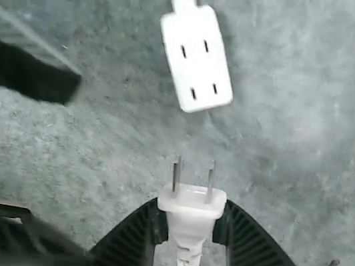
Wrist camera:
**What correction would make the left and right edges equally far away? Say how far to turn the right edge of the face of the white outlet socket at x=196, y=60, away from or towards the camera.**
turn it away from the camera by 1 deg

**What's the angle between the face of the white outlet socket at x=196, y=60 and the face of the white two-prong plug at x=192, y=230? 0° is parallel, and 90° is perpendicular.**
6 deg

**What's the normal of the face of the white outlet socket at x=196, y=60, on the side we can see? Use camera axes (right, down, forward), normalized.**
x=-0.08, y=0.23, z=-0.97

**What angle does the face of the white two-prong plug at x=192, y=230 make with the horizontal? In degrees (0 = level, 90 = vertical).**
3 deg

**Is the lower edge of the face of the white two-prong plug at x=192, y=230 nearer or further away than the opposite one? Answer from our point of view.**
further away

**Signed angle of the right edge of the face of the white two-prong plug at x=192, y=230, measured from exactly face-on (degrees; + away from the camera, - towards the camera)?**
-4

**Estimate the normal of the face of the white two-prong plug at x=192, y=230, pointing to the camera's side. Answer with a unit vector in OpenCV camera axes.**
x=-0.11, y=0.32, z=-0.94

